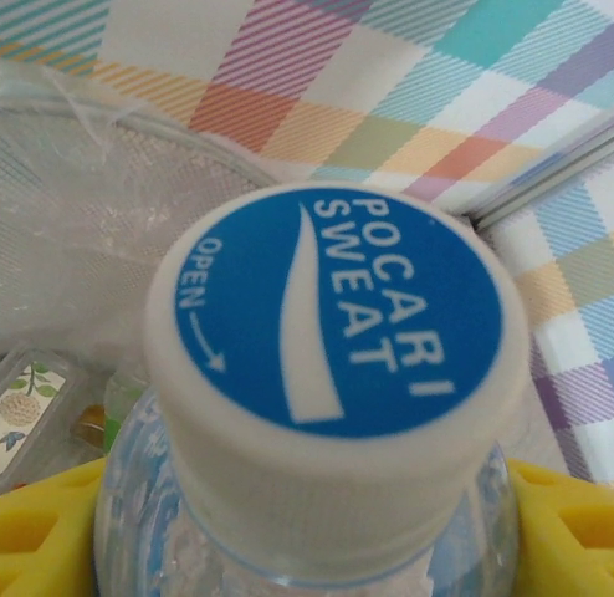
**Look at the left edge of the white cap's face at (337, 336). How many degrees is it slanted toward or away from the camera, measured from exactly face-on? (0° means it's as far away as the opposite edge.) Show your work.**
Normal (right, down, forward): [0.03, -0.67, -0.74]
Result: toward the camera by 6 degrees

